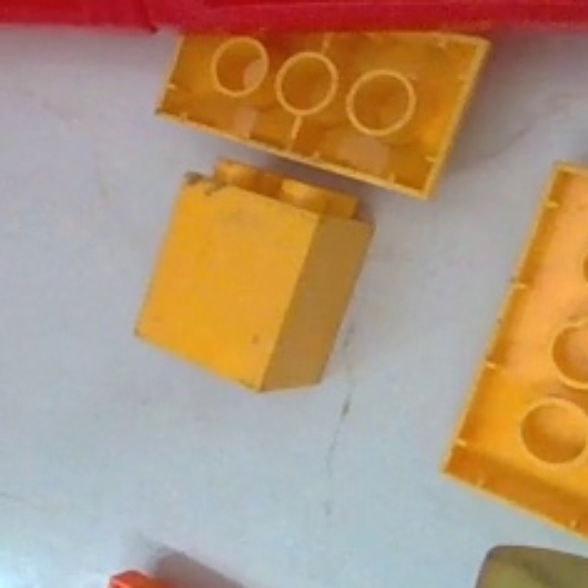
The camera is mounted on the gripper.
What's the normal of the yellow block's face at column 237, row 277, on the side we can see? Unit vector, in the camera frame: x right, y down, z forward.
x=-0.38, y=-0.01, z=-0.92
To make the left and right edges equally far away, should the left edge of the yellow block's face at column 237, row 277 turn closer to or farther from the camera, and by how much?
Turn it closer to the camera by 25 degrees.
